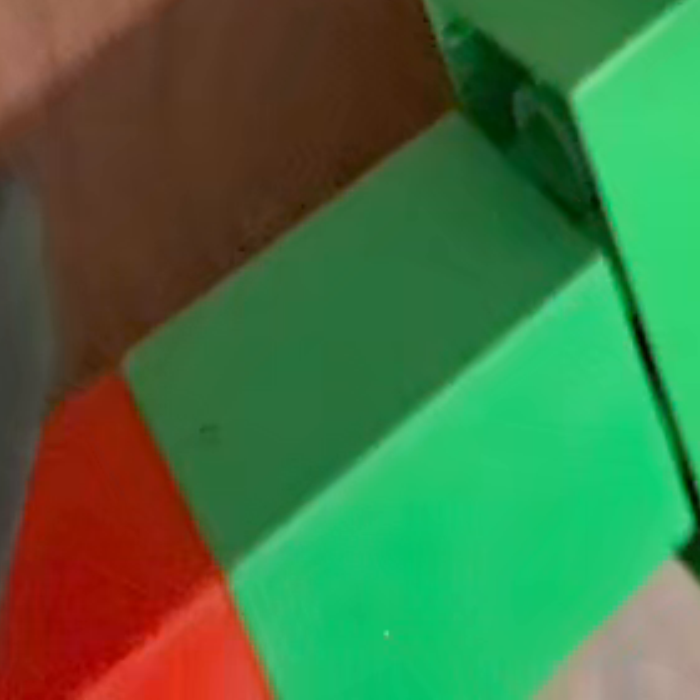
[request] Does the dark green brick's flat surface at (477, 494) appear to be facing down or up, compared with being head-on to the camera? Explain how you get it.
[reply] Normal (right, down, forward): x=0.43, y=0.43, z=-0.80
Result: Down.
